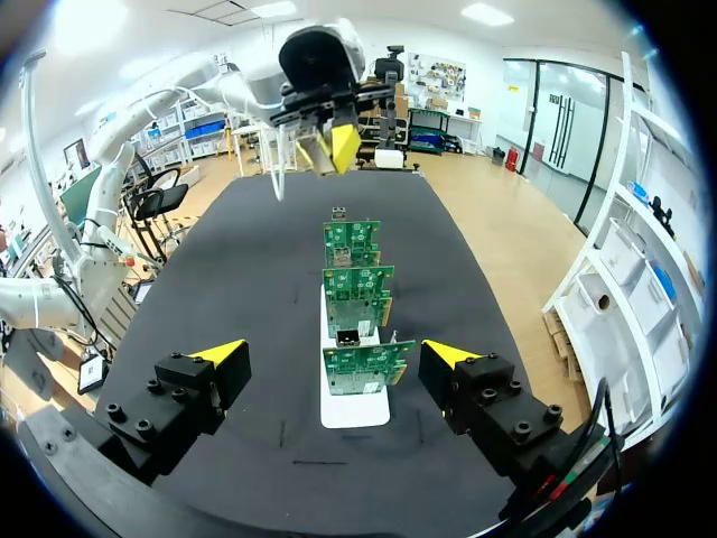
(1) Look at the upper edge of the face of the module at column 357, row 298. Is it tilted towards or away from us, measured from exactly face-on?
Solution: towards
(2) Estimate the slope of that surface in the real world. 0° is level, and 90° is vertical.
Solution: 86 degrees
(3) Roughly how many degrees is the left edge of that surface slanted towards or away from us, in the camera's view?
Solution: 1 degree towards
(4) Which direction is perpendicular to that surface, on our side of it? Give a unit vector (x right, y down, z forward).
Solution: x=0.02, y=0.64, z=-0.76
